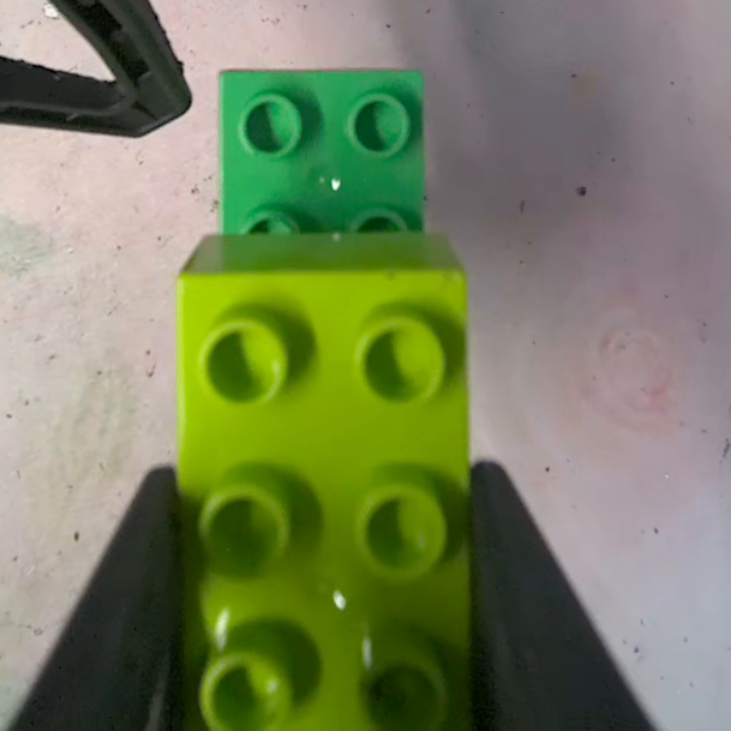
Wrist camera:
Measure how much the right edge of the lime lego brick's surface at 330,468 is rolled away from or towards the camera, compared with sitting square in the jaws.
away by 1 degree
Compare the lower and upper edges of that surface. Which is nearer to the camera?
upper
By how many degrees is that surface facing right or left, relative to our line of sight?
right by 2 degrees
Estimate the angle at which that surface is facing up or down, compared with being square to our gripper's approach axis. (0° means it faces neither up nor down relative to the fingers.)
up by 30 degrees
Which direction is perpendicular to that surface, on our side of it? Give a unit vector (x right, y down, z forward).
x=0.08, y=0.29, z=-0.95
